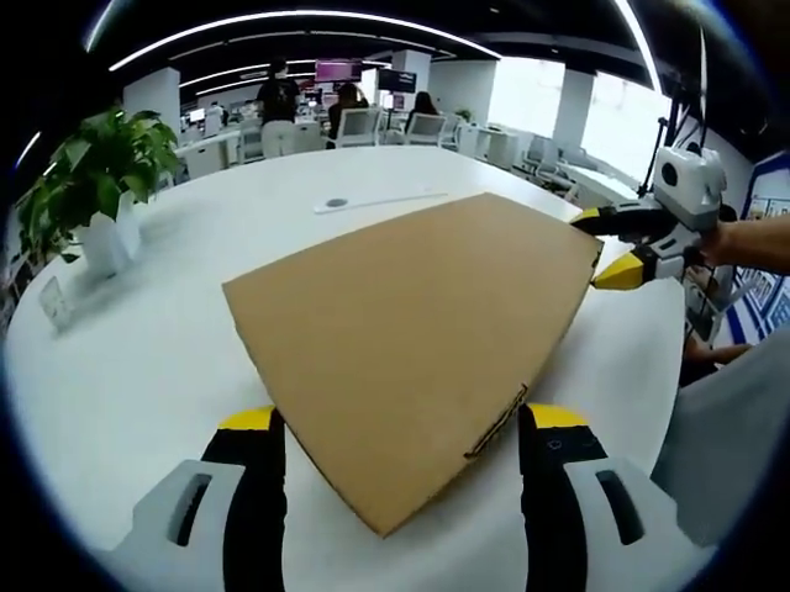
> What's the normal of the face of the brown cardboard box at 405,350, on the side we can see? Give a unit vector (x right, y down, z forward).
x=0.04, y=-0.74, z=-0.68
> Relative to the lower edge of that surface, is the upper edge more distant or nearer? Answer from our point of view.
more distant
